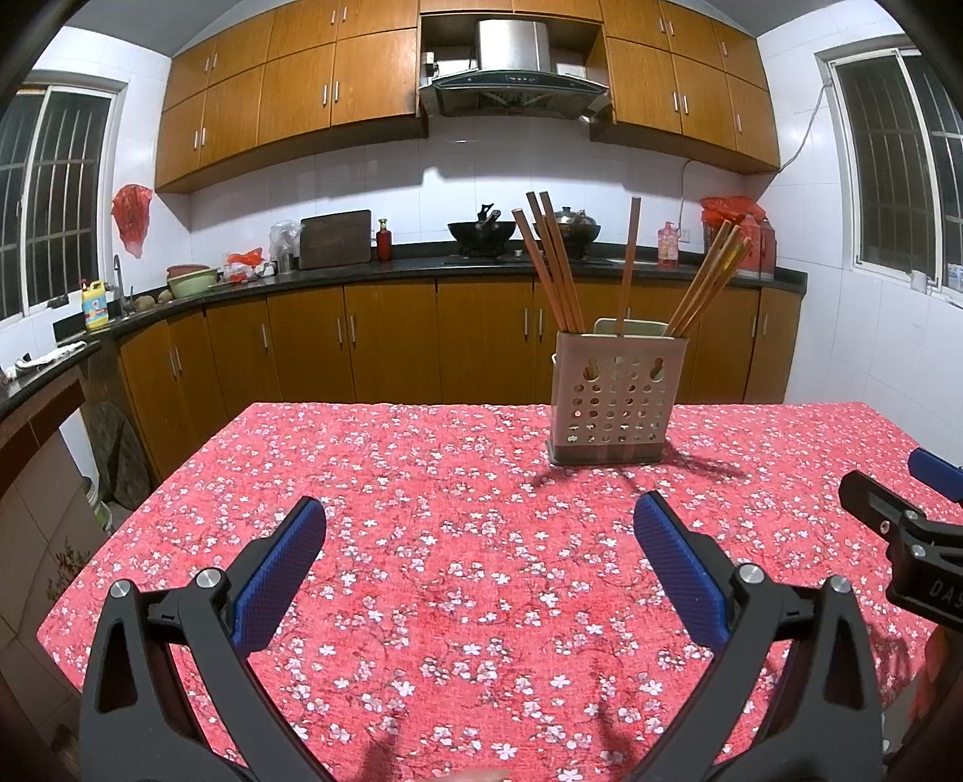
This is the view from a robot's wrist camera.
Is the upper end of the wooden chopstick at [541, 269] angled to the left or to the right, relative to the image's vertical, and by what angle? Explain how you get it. Ends: upper [515, 208]; lower [565, 331]
Result: left by 22 degrees
